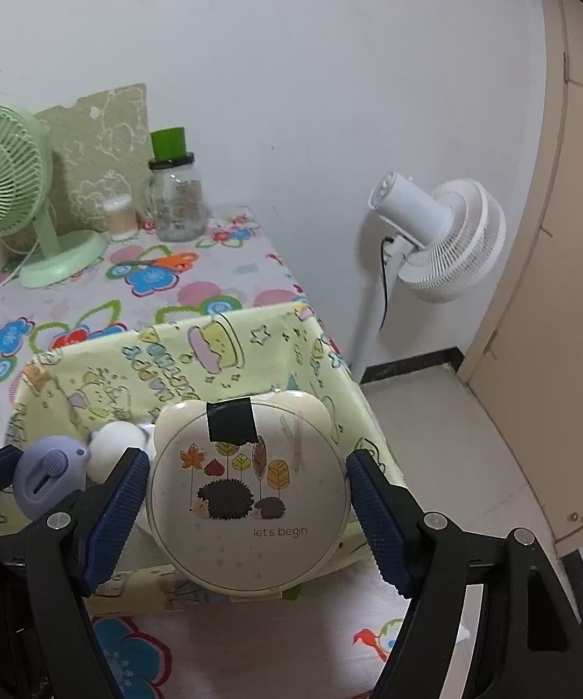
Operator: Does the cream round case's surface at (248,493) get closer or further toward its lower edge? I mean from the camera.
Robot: Closer
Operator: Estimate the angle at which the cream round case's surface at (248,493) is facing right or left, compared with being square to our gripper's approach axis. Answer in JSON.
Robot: {"direction": "left", "degrees": 4}
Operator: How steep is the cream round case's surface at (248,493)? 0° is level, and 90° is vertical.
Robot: 12 deg
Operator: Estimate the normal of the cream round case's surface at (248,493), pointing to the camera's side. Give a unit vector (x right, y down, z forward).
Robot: x=0.07, y=-0.55, z=-0.83
